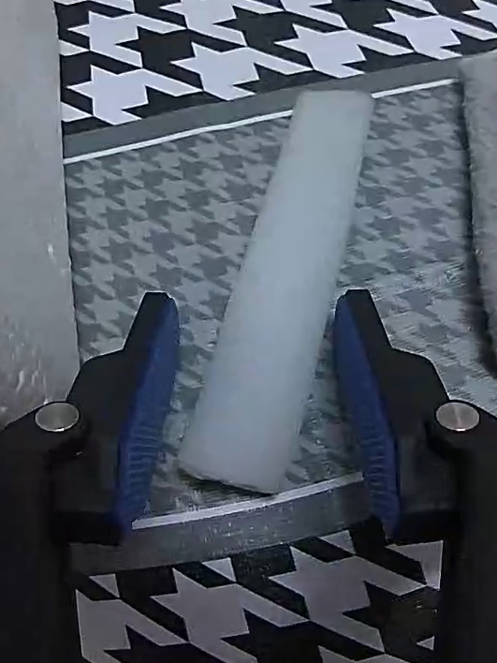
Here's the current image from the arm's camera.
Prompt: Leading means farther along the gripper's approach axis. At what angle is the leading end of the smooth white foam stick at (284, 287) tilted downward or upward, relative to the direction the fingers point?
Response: up by 37 degrees

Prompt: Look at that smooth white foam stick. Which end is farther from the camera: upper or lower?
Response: upper

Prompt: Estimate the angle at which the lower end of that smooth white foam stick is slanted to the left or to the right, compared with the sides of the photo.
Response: left by 16 degrees

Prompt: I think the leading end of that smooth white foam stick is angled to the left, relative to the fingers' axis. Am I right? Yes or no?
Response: no

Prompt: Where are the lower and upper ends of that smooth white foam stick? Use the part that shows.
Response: (225, 484) and (337, 86)

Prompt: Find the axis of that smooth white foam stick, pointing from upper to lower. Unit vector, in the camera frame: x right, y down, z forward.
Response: x=-0.27, y=0.90, z=-0.34

